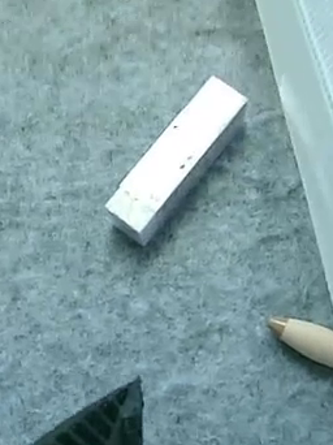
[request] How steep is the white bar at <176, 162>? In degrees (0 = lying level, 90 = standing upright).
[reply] 2 deg.
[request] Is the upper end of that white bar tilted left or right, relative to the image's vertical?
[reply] Right.
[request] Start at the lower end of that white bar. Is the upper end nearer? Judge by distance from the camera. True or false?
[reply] False.
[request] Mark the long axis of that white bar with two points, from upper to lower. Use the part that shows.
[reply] <233, 88> and <123, 230>
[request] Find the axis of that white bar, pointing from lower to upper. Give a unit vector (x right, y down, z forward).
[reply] [0.59, -0.77, 0.25]
